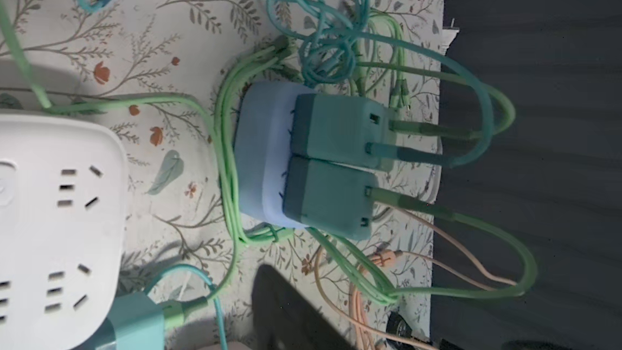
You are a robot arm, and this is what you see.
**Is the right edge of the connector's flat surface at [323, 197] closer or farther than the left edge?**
Closer

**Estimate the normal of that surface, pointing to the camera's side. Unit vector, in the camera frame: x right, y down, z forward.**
x=-0.41, y=-0.08, z=-0.91

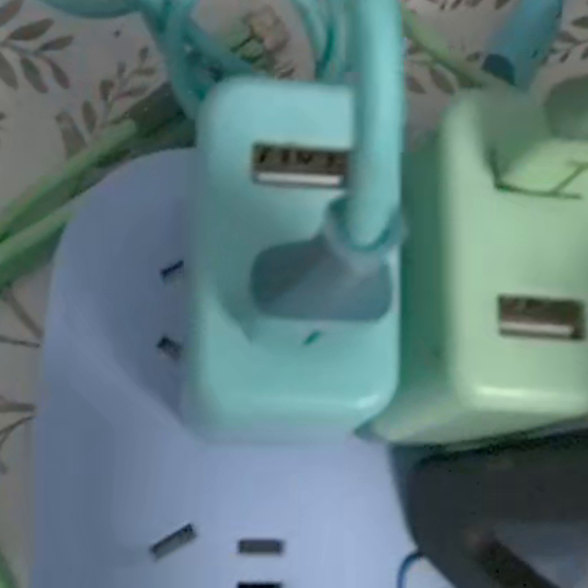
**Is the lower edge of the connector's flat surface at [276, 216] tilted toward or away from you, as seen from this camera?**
Toward

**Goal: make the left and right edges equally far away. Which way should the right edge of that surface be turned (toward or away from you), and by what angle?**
Turn it 7 deg toward me

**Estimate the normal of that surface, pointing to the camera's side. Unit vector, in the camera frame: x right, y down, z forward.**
x=0.13, y=-0.20, z=-0.97

